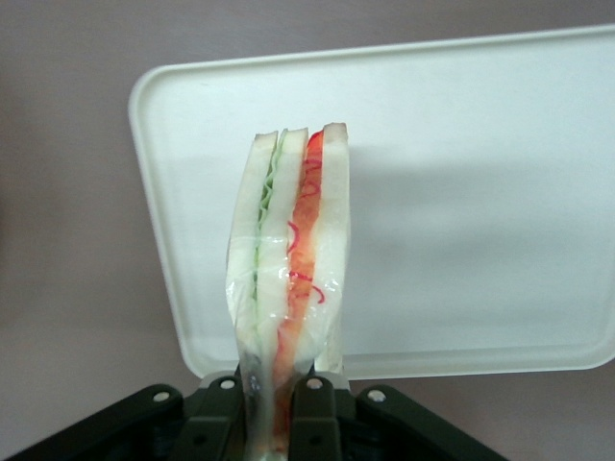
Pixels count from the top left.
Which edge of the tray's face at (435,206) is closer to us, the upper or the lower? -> Upper.
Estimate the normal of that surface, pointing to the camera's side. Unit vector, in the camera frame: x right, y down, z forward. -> [-0.04, 0.31, -0.95]
